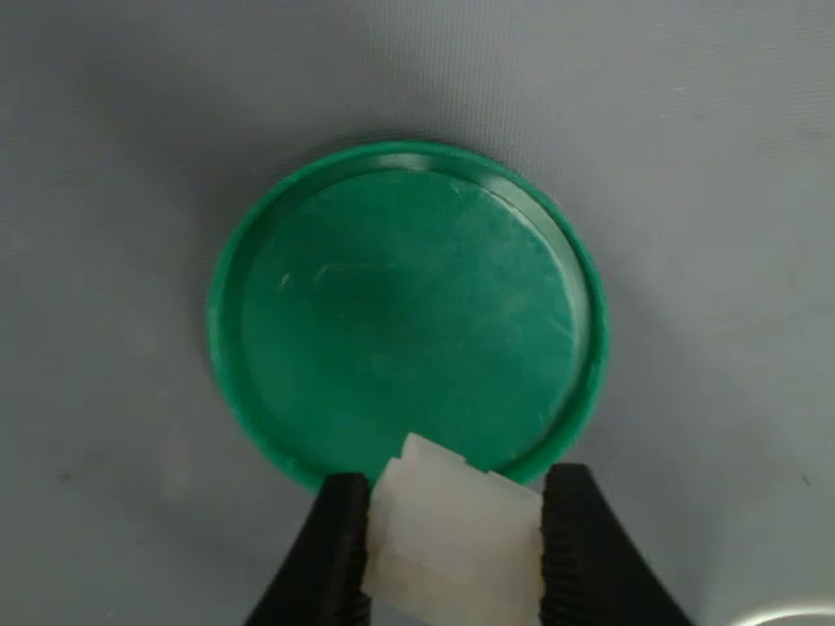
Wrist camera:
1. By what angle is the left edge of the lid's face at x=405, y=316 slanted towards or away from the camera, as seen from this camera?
5 deg away.
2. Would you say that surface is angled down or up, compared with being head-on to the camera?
Down.
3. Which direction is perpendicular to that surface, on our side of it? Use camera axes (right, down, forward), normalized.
[-0.07, 0.37, -0.92]
